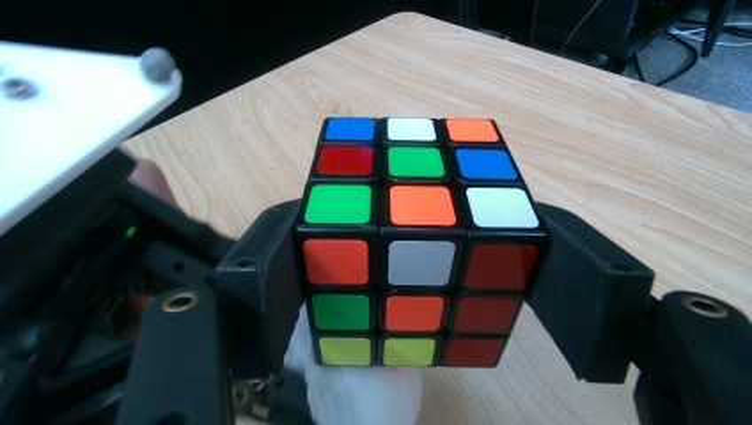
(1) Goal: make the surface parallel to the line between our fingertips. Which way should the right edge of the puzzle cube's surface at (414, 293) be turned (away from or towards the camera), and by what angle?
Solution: 0 deg.
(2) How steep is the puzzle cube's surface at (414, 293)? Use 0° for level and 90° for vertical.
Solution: 81 deg.
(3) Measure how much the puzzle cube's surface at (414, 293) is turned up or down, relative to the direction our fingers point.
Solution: 19 deg down.
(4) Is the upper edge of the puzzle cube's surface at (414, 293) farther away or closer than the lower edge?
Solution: Closer.
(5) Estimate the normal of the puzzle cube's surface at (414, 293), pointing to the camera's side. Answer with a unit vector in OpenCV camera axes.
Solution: [-0.01, 0.61, -0.79]
